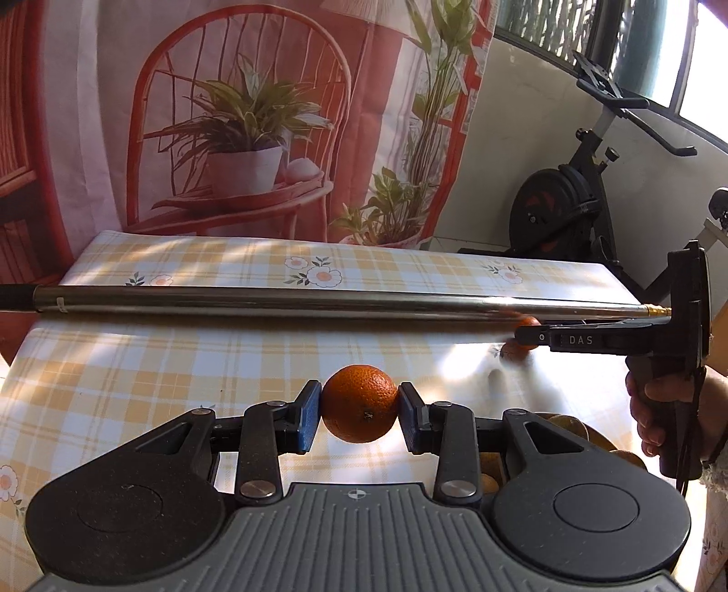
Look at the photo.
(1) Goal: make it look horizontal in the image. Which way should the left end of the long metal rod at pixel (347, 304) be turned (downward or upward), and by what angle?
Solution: Turn it 1 deg down.
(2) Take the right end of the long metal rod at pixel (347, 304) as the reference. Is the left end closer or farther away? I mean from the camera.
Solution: Closer.
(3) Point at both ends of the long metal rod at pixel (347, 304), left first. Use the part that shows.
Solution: (26, 298) and (669, 313)
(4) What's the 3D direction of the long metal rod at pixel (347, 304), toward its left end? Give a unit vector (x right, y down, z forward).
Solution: (-0.97, -0.03, -0.24)
